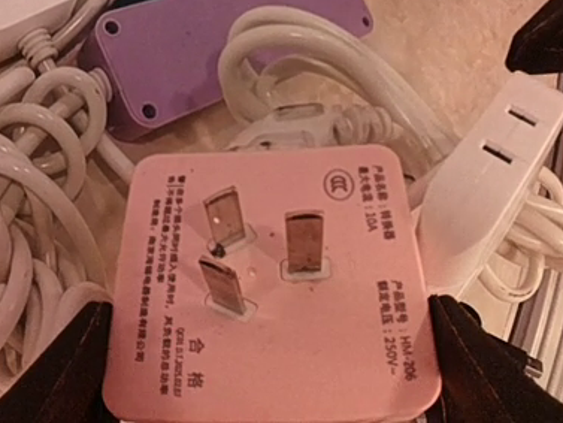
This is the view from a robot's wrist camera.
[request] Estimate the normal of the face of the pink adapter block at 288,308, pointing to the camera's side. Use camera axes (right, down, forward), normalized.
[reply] x=-0.02, y=-0.52, z=-0.86
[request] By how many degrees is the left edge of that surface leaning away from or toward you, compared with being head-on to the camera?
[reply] away from me by 1°
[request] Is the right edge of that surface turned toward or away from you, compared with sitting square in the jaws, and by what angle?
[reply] toward me by 2°
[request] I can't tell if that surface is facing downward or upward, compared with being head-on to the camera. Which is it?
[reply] upward
